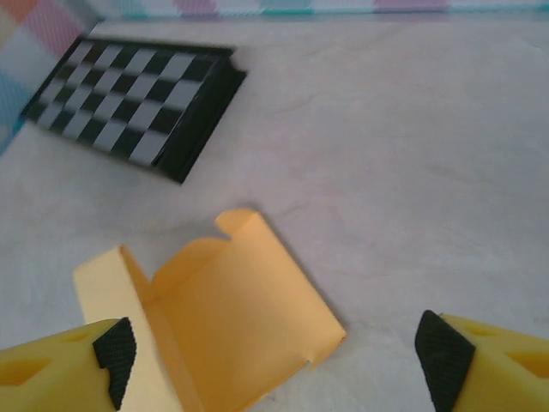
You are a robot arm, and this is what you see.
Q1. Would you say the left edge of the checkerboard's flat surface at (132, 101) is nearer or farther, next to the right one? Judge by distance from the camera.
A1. farther

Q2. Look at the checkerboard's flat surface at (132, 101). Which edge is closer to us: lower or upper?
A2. lower

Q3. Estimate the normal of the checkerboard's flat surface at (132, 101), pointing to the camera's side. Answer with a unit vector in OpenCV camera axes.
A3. [-0.34, -0.40, -0.85]

